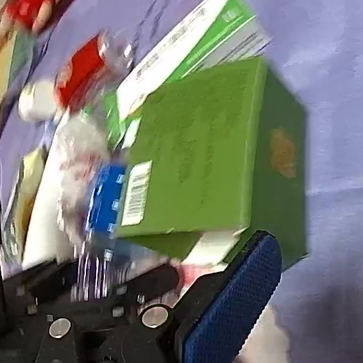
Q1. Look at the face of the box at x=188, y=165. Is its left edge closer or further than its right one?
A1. further

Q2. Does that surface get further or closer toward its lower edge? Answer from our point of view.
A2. closer

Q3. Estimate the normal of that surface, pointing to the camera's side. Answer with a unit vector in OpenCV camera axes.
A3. [-0.65, -0.37, -0.66]

